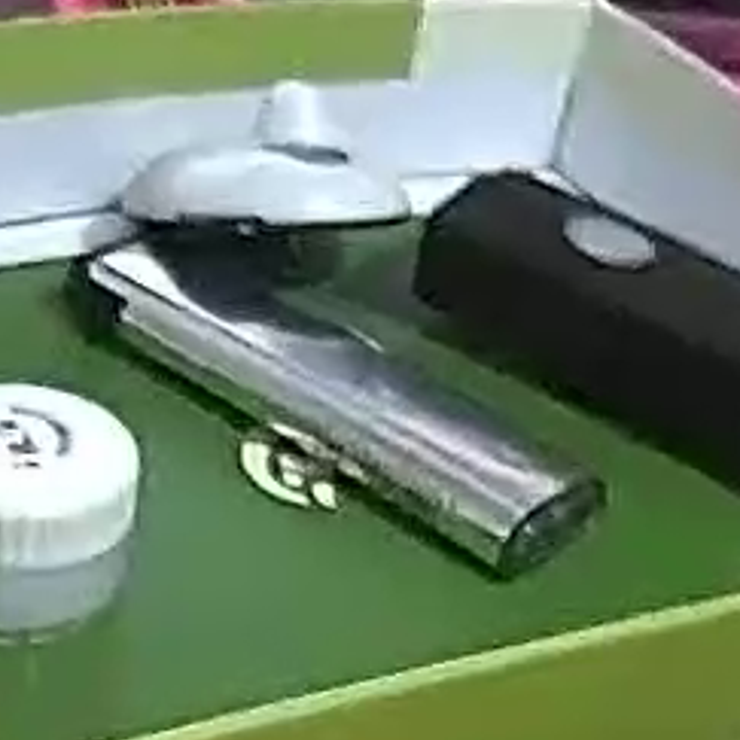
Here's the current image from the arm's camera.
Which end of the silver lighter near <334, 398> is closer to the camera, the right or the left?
Right
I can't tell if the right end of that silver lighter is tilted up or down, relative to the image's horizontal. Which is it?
Down
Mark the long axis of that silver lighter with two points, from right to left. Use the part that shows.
<572, 550> and <91, 256>
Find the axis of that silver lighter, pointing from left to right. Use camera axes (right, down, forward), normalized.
x=0.75, y=0.45, z=-0.48
